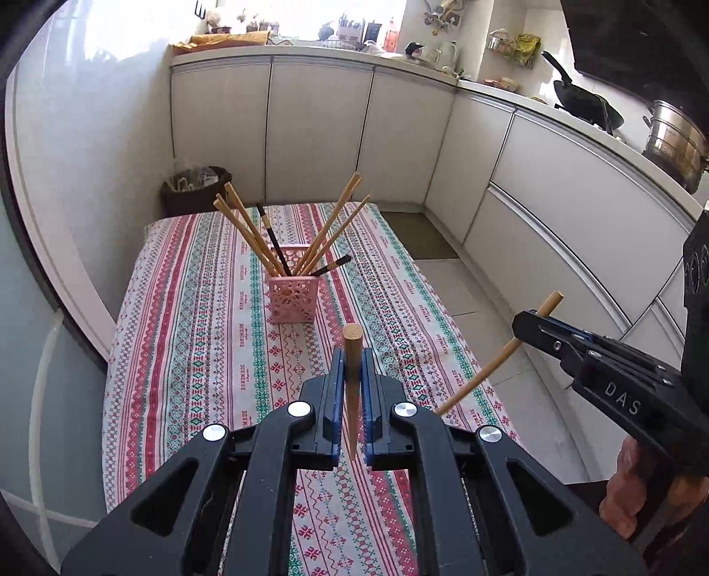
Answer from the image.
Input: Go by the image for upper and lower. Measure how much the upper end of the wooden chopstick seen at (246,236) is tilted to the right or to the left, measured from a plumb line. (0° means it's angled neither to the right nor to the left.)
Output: 31° left.
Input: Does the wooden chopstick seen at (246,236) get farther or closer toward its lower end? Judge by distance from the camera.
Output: Farther.
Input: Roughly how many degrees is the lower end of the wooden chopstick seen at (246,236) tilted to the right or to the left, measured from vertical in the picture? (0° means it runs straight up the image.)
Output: 38° right.
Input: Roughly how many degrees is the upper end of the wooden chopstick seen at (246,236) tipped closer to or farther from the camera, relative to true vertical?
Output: 11° farther.
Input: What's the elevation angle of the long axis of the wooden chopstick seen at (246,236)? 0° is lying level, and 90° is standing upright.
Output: 58°.
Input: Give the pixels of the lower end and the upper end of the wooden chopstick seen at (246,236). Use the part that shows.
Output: (278,276) and (216,195)
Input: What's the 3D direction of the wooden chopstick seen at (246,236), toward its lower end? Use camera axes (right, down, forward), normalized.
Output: x=0.39, y=0.64, z=0.66
